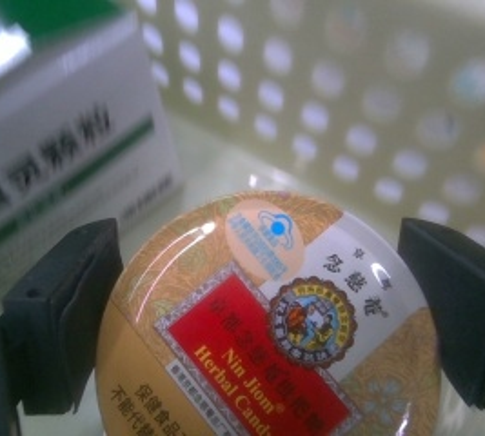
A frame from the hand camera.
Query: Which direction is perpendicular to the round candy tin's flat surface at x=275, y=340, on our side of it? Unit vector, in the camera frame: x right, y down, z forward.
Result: (0.08, -0.17, -0.98)
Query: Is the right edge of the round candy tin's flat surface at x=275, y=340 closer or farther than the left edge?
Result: Farther.
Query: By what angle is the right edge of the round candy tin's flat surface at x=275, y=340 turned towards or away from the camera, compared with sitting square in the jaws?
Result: Away by 1°.
